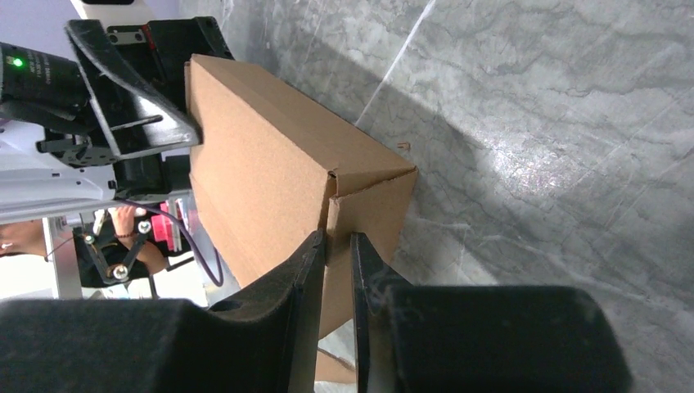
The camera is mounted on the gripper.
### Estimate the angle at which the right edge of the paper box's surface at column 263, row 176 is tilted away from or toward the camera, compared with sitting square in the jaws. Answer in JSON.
{"direction": "toward", "degrees": 50}

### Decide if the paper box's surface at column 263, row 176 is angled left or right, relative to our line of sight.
left

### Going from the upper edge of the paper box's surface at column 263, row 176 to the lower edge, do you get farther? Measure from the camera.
yes

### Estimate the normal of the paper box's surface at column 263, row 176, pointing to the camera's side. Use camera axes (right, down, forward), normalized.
[-0.79, 0.18, -0.59]

